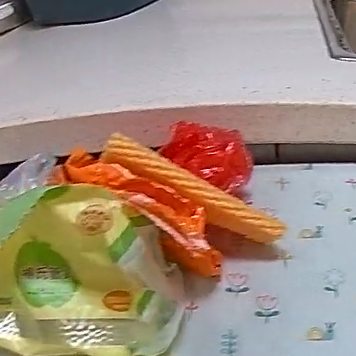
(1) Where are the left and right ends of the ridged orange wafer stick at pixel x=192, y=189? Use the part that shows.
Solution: x=107, y=137 and x=277, y=241
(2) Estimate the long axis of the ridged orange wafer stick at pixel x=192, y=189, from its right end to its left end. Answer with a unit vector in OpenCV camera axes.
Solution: x=-0.84, y=-0.51, z=-0.17
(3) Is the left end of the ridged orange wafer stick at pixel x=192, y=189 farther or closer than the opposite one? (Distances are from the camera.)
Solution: closer
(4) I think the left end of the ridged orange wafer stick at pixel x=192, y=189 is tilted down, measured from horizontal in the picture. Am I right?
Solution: no
